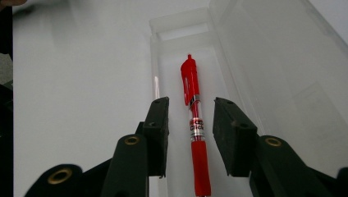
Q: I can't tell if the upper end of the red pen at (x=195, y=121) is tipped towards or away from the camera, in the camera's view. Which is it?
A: away
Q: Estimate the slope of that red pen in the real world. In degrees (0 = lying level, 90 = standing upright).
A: 0°
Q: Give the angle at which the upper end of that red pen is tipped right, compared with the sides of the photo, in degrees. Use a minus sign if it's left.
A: -7
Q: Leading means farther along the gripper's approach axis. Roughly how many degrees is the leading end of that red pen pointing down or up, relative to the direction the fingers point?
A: 41° up
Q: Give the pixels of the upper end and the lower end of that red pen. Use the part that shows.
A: (x=187, y=54) and (x=204, y=196)
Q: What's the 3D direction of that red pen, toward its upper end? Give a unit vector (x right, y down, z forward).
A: (-0.05, -0.86, 0.51)
